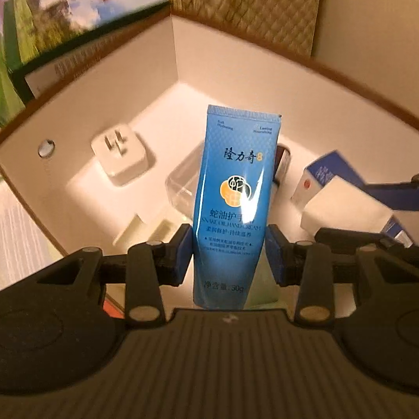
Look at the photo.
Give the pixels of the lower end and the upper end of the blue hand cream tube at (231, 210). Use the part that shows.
(217, 309) and (245, 109)
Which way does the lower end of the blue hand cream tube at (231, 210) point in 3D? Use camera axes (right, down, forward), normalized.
[-0.14, 0.99, 0.00]
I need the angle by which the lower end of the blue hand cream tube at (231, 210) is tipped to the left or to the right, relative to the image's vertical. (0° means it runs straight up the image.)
to the left by 8°
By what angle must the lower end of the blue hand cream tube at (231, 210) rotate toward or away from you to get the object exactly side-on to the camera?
0°
